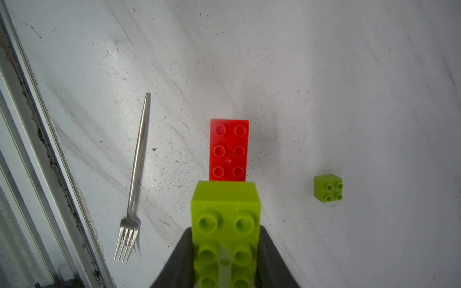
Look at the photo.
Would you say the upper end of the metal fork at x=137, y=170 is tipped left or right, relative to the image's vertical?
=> right
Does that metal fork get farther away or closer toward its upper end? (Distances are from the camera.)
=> closer
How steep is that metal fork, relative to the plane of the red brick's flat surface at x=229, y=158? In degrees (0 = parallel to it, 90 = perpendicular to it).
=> 2 degrees
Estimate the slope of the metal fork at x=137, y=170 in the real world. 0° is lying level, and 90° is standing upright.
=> 0 degrees
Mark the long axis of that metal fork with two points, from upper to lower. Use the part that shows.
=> x=148, y=92 and x=124, y=263
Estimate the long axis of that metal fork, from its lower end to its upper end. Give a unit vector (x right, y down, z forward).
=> x=0.23, y=-0.96, z=-0.14
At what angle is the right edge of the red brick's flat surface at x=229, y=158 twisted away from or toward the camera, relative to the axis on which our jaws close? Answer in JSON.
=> {"direction": "away", "degrees": 5}
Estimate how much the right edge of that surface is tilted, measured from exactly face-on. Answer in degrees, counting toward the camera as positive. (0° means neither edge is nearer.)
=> -6
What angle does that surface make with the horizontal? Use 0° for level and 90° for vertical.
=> 3 degrees
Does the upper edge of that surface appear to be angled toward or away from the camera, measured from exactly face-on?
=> toward
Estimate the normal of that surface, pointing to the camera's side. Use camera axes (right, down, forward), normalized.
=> x=0.11, y=0.14, z=-0.98
